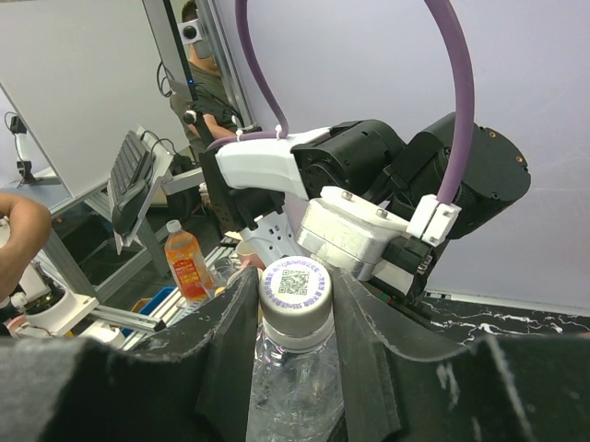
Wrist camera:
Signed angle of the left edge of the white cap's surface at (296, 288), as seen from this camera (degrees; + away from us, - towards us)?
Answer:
3
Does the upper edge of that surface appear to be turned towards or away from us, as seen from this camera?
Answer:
Away from us
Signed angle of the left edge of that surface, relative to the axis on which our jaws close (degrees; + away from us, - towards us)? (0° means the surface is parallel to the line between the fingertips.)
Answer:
2
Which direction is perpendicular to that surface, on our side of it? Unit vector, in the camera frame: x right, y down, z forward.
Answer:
[-0.05, -0.65, -0.76]
